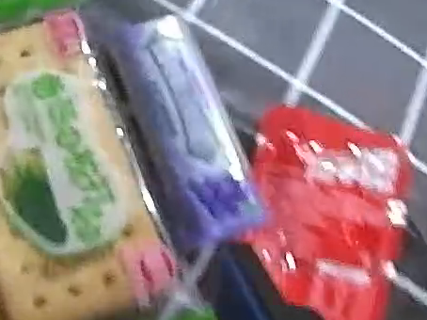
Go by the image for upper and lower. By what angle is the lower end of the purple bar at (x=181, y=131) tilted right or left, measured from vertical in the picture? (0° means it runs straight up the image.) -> right by 20 degrees
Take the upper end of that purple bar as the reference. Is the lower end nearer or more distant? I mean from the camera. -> nearer
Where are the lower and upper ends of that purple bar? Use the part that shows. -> (x=223, y=250) and (x=136, y=14)
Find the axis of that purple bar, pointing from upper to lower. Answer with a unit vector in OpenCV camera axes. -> (0.35, 0.92, -0.18)
